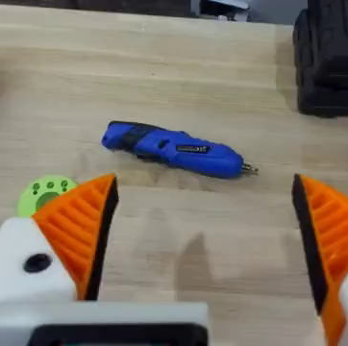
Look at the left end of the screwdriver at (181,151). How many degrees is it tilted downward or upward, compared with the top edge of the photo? upward by 15°
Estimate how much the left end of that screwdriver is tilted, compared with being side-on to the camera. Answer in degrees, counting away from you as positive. 11
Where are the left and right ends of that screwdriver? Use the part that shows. (104,130) and (256,172)
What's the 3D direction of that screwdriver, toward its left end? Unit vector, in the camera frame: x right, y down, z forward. [-0.94, -0.27, 0.19]
